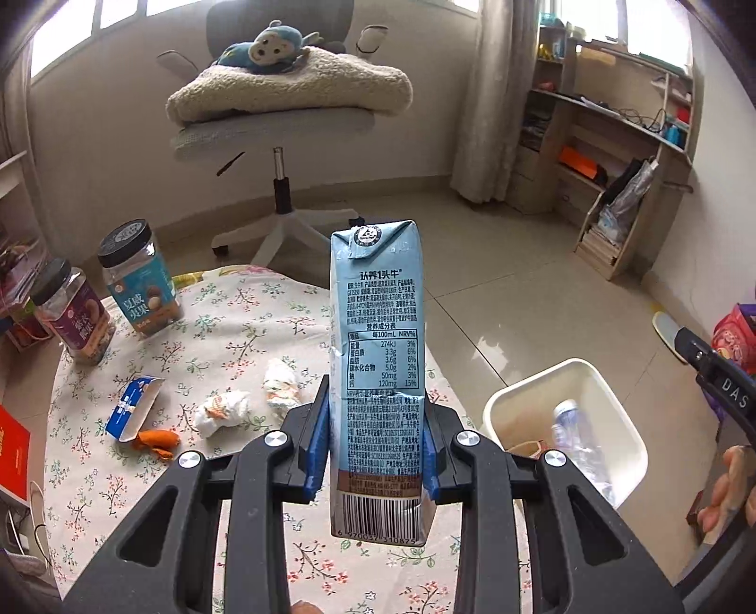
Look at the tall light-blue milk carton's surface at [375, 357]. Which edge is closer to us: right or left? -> right
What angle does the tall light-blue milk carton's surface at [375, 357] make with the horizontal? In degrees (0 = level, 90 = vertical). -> 34 deg
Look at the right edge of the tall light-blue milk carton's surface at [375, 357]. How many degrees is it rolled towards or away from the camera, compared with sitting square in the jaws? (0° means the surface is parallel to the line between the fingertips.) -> towards by 12 deg
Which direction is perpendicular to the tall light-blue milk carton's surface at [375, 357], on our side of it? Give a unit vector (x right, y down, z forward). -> [-0.17, -0.24, -0.96]
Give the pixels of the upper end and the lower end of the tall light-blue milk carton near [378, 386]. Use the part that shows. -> [376, 221] and [379, 548]
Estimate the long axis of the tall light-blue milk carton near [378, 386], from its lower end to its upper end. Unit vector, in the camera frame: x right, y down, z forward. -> [-0.01, -0.97, 0.25]
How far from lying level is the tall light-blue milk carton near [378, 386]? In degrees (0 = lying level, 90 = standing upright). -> 31 deg
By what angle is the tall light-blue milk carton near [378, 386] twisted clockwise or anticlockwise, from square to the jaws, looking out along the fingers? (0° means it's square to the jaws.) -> anticlockwise by 1 deg
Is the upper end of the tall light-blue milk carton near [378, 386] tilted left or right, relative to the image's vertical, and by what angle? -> left by 1 deg
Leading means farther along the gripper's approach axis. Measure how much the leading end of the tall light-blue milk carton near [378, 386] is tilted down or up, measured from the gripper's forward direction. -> up by 61 deg
